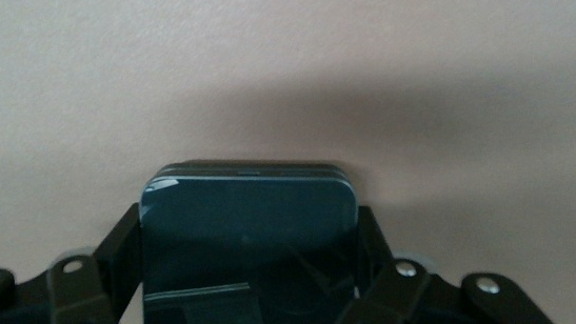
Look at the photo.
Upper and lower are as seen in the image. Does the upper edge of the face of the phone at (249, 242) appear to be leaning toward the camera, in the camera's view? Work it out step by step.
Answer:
Normal (right, down, forward): x=0.01, y=0.29, z=-0.96
Result: yes
